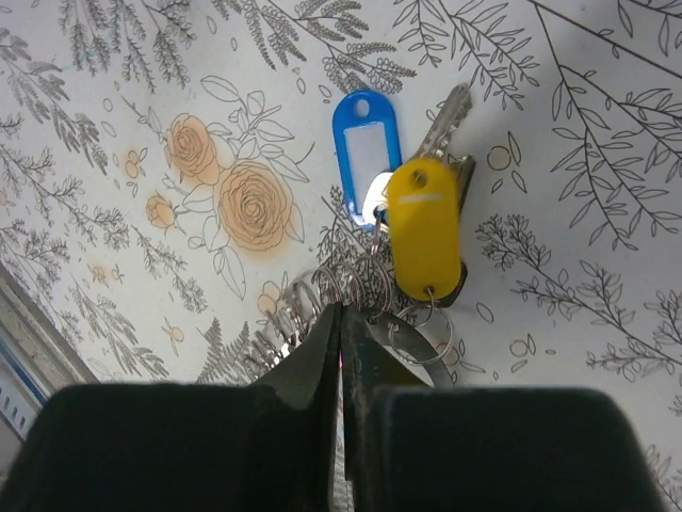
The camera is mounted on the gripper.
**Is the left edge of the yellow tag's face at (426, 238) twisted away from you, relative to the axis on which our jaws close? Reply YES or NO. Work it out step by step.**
Normal (right, down, forward): x=-0.29, y=0.35, z=-0.89
Line between the fingertips: x=1.00, y=0.00, z=-0.02
Result: YES

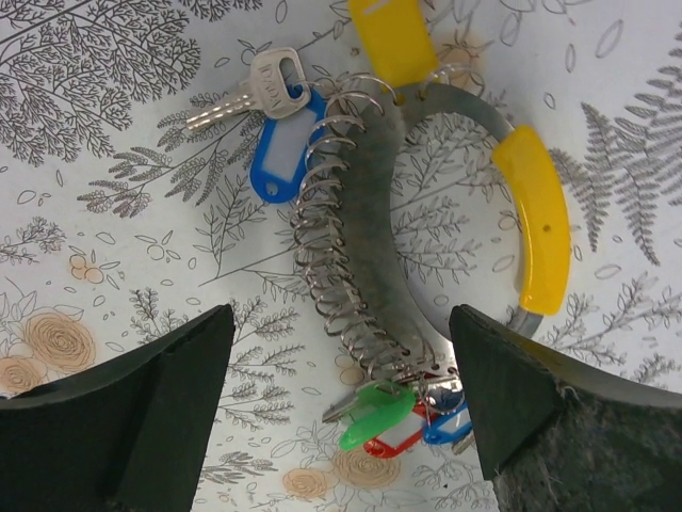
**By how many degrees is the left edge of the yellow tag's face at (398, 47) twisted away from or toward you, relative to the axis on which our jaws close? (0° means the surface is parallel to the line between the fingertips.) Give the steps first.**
Normal (right, down, forward): x=-0.01, y=0.36, z=-0.93
Line between the fingertips: x=1.00, y=0.00, z=-0.02
Result: 0°

